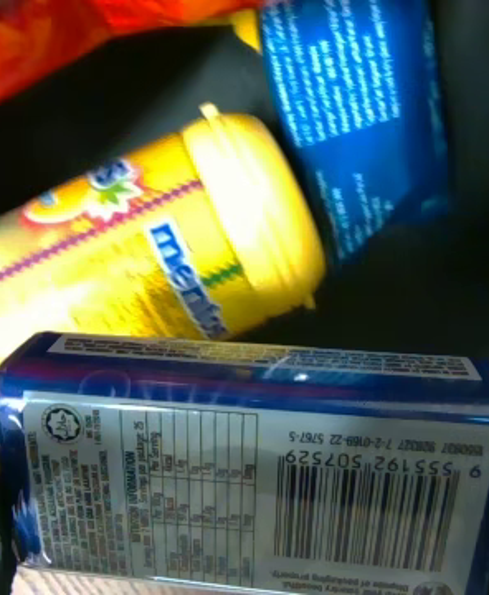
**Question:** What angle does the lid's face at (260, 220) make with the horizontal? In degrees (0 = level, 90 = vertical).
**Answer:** 14 degrees

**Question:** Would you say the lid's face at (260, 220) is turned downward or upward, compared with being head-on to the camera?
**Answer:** Down

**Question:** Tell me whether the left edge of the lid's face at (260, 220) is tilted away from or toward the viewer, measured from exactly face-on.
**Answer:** Toward

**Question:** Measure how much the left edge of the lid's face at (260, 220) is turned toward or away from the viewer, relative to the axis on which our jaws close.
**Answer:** 18 degrees toward

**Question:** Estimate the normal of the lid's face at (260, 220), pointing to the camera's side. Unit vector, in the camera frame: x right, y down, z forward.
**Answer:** (0.32, 0.27, -0.91)

